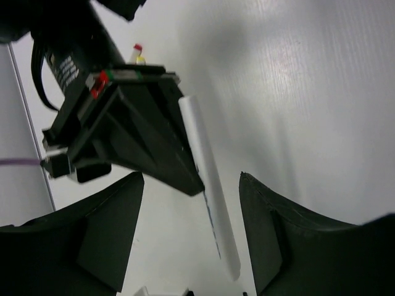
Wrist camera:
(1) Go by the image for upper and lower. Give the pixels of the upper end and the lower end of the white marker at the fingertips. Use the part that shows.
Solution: (186, 96) and (237, 280)
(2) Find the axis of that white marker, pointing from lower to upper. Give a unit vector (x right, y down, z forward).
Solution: x=-0.27, y=-0.96, z=-0.04
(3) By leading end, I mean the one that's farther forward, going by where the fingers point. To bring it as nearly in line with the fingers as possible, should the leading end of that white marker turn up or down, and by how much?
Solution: Turn it 43° down
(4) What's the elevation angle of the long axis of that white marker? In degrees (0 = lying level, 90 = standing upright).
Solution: 0°
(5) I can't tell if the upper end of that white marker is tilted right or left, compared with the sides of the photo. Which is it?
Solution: Left
